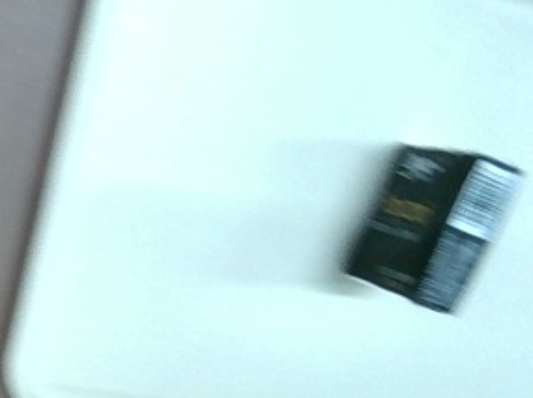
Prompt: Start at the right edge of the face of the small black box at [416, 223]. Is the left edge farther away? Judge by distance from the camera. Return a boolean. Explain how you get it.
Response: Normal (right, down, forward): x=-0.76, y=-0.31, z=-0.57
Result: true

